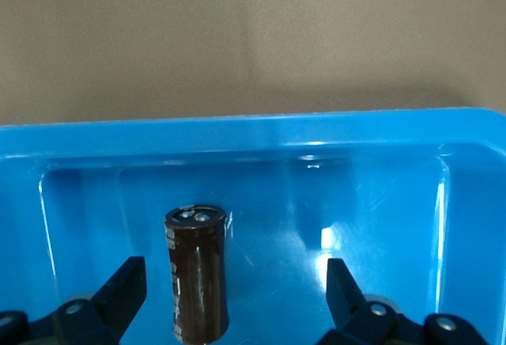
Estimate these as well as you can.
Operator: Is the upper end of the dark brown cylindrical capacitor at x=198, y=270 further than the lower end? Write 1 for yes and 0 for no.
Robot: 0
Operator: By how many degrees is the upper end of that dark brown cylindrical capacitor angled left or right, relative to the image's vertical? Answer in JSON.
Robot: {"direction": "left", "degrees": 4}
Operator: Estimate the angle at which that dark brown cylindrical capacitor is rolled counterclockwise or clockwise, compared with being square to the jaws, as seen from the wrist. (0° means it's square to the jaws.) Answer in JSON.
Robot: {"direction": "none", "degrees": 0}
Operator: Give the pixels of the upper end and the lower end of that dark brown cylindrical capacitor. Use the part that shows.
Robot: x=194, y=205 and x=202, y=344
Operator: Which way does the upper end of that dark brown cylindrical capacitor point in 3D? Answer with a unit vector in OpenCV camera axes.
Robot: [-0.03, -0.98, -0.20]
